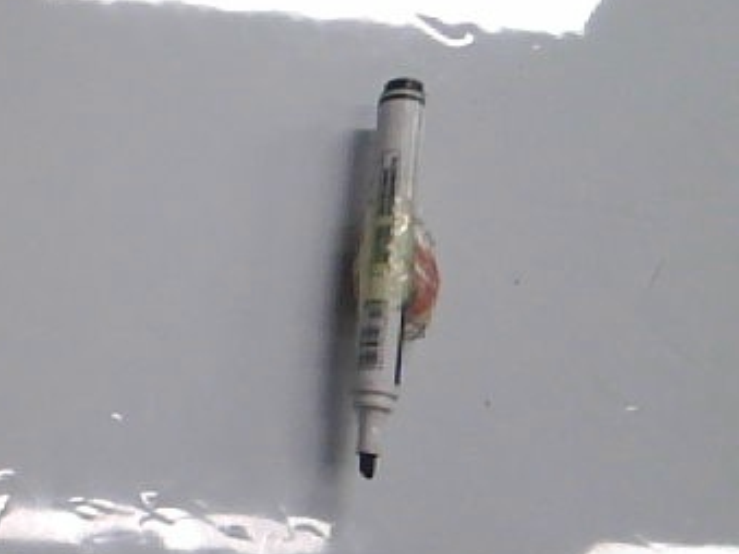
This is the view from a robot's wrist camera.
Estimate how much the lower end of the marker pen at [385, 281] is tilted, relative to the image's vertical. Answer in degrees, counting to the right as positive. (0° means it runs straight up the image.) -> -5
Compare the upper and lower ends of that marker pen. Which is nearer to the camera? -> lower
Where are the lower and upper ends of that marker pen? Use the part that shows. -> [369, 477] and [402, 79]
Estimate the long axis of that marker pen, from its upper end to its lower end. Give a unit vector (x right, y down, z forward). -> (-0.07, 0.95, -0.31)
